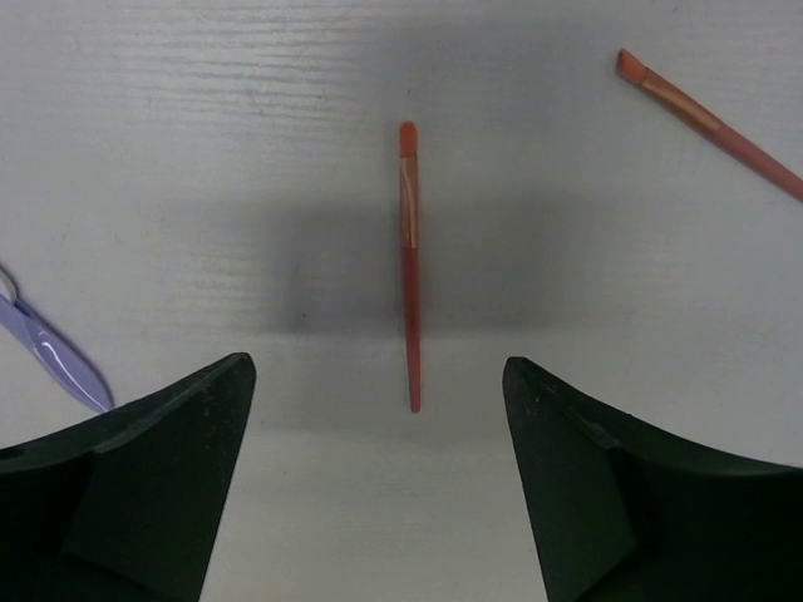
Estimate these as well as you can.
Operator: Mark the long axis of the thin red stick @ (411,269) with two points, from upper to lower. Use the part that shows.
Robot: (406,122) and (415,412)
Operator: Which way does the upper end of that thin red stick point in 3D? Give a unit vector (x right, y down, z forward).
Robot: [-0.04, -0.92, -0.40]
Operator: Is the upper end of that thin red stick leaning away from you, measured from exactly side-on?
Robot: nope
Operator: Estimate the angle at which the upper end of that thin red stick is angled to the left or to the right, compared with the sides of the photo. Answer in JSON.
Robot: {"direction": "left", "degrees": 2}
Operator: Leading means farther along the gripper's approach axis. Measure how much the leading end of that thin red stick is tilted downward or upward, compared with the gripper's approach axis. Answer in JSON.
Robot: {"direction": "up", "degrees": 64}
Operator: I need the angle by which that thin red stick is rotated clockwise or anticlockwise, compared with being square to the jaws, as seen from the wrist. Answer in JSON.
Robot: {"direction": "anticlockwise", "degrees": 3}
